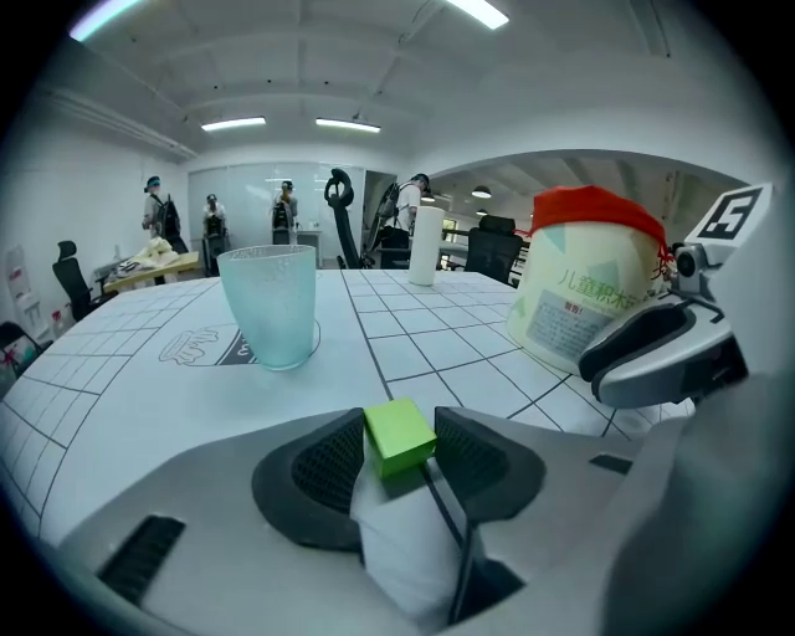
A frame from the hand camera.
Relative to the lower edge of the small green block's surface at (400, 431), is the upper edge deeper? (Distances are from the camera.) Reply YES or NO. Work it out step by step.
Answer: Normal (right, down, forward): x=0.09, y=-0.88, z=-0.46
Result: YES
